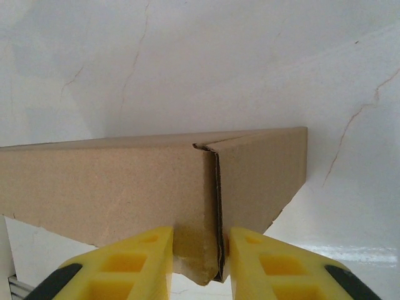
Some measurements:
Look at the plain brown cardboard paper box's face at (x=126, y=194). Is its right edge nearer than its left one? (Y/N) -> Y
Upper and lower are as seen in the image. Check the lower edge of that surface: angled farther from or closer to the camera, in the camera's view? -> Farther.
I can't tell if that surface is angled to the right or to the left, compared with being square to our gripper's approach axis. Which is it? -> Left.
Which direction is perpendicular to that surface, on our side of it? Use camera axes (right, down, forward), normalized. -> x=-0.56, y=0.09, z=-0.82
